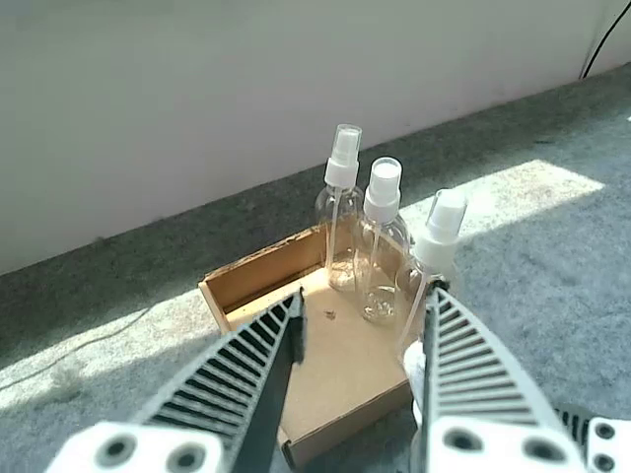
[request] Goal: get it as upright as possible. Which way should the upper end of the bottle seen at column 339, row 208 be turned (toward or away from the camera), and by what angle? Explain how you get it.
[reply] Ends: upper column 345, row 124; lower column 333, row 289
Axis, lower to upper (right, down, forward): x=0.03, y=-0.80, z=-0.60
Up: x=-0.11, y=-0.73, z=-0.68
Result: Turn it 6 degrees toward the camera.
